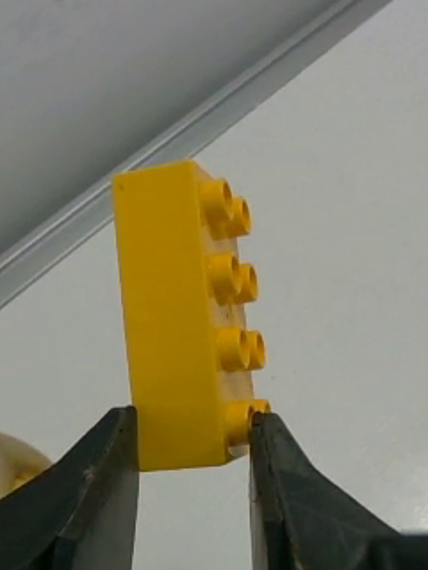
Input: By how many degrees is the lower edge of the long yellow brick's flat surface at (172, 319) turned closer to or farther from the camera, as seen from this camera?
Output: 4° closer
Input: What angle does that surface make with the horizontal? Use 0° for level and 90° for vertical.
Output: 29°
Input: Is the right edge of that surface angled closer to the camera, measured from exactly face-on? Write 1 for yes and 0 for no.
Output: 1
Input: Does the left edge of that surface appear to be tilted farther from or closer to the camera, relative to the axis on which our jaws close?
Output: farther
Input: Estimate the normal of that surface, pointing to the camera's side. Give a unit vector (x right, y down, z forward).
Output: (-0.19, -0.12, -0.97)
